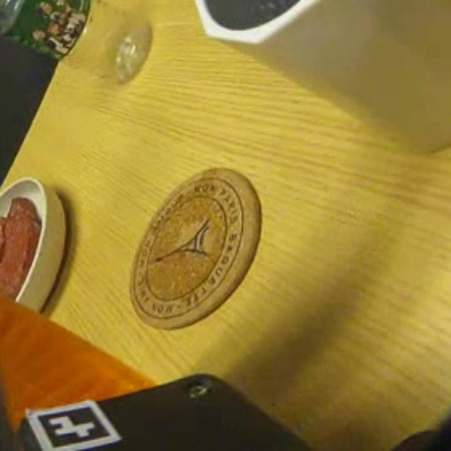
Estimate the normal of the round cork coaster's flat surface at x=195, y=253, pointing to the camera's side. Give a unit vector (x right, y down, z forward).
x=-0.68, y=-0.30, z=-0.67
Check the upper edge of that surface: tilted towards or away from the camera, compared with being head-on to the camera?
Away.
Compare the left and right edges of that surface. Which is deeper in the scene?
The left edge.
